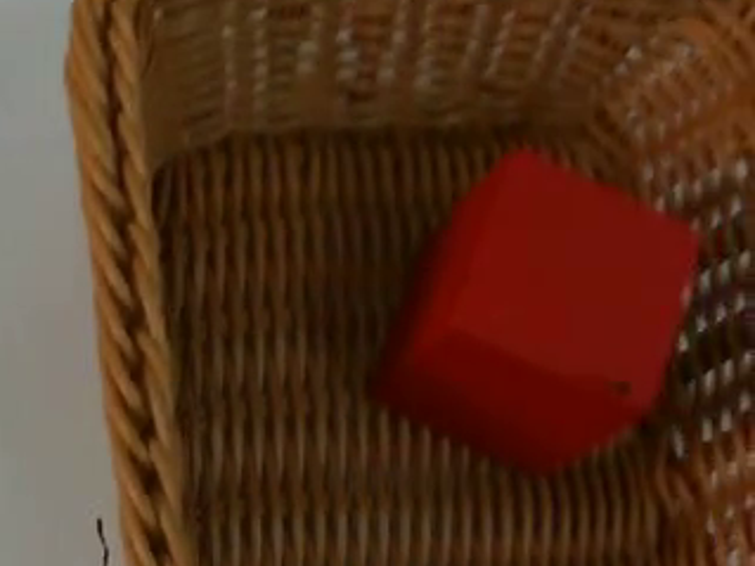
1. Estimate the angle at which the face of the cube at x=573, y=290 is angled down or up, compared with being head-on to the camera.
25 degrees up.
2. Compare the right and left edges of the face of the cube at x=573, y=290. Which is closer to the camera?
Left.
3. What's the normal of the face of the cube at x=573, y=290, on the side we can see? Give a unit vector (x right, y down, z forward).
(0.32, -0.39, -0.86)
